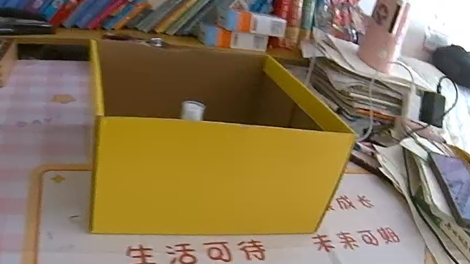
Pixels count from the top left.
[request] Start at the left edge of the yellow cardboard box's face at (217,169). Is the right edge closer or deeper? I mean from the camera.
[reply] Deeper
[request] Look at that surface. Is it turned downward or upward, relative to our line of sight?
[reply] Down
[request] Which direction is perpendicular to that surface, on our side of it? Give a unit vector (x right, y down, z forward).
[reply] (0.32, 0.49, -0.81)
